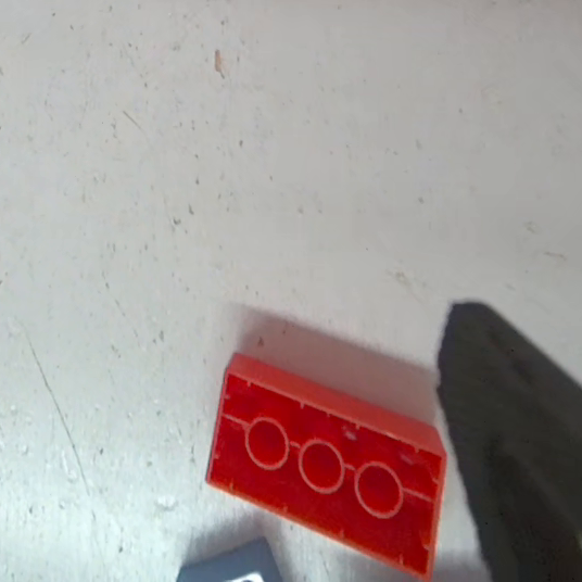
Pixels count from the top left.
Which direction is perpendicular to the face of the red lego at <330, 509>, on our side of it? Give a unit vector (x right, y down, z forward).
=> x=-0.03, y=0.11, z=-0.99
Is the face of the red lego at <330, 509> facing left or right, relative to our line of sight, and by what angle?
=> 1° left
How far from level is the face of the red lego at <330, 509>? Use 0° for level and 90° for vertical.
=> 5°
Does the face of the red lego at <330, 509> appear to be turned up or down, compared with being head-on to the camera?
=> down
